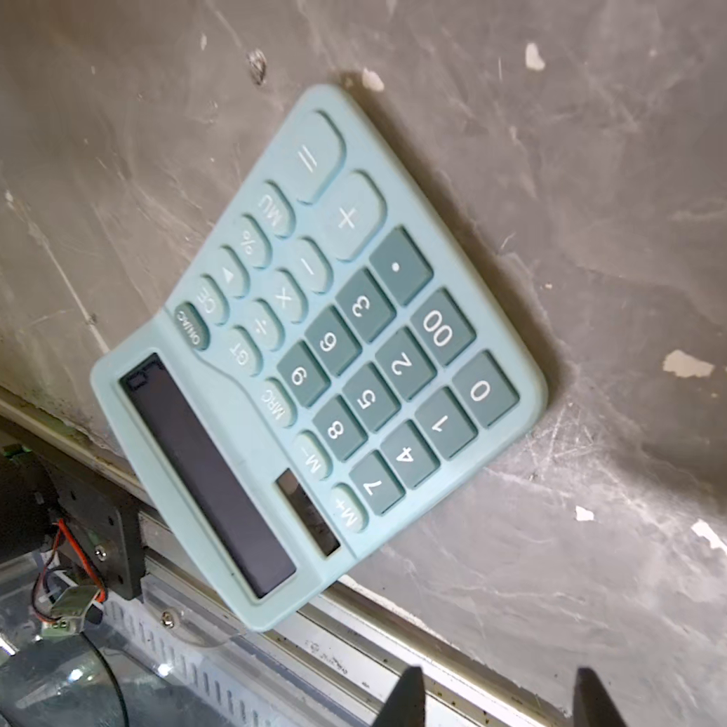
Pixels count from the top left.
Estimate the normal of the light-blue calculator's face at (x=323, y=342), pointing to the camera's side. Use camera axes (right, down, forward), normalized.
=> x=-0.57, y=0.07, z=-0.82
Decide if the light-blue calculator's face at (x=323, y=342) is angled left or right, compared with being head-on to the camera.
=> left
